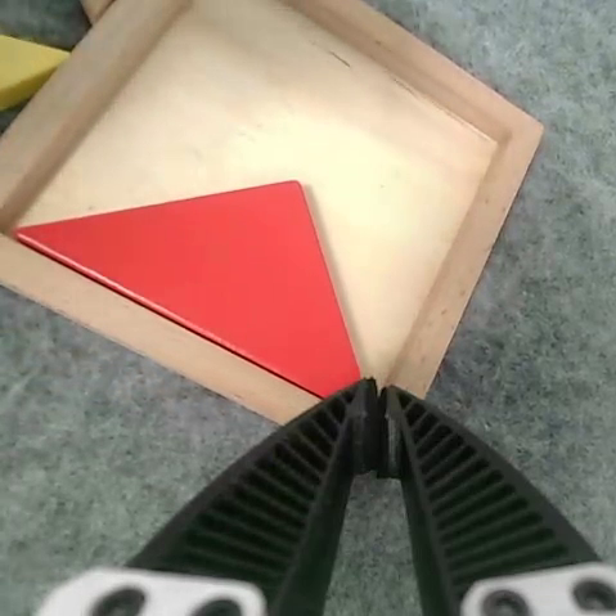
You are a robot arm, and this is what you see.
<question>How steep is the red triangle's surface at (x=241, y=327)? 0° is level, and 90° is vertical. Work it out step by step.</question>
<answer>Normal (right, down, forward): (0.15, -0.11, -0.98)
Up: (0.14, -0.19, -0.97)
Result: 5 degrees</answer>
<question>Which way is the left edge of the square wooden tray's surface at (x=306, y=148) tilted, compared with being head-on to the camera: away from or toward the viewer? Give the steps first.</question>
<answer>Normal (right, down, forward): (0.14, -0.20, -0.97)
Result: toward</answer>
